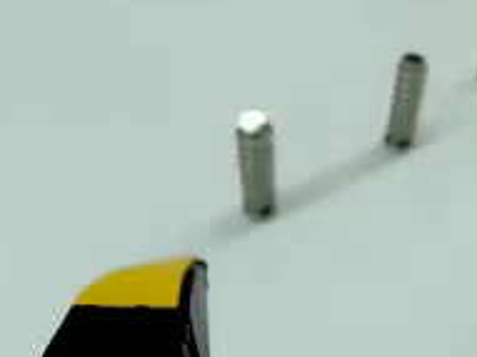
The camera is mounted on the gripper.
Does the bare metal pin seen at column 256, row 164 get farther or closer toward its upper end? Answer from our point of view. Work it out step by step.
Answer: Ends: upper column 254, row 110; lower column 260, row 218
Axis, lower to upper (right, down, forward): x=-0.05, y=-0.67, z=-0.74
Result: closer
